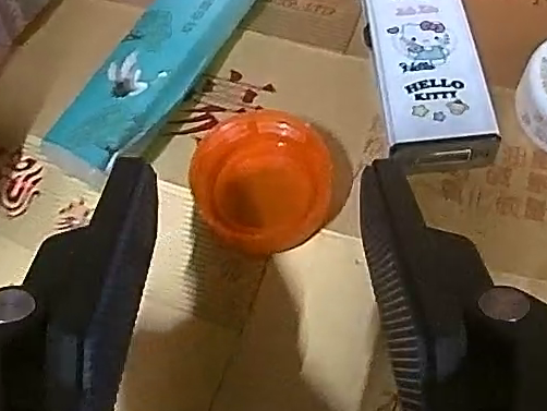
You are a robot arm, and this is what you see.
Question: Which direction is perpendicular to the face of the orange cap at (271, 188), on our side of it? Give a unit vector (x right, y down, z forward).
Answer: x=-0.28, y=-0.19, z=-0.94

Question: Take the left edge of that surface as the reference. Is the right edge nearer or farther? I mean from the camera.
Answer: Nearer

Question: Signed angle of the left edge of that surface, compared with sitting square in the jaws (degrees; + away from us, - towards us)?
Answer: 17

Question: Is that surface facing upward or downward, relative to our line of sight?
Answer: Up

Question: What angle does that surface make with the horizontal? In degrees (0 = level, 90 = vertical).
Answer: 17 degrees

